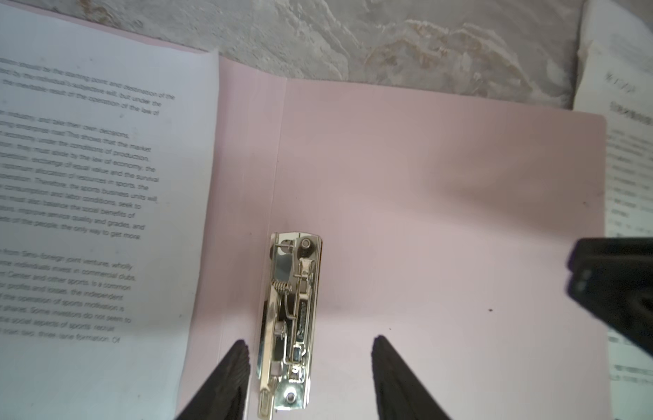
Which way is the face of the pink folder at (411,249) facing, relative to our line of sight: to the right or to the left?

right

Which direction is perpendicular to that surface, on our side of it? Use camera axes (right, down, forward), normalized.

(0.22, -0.15, -0.96)

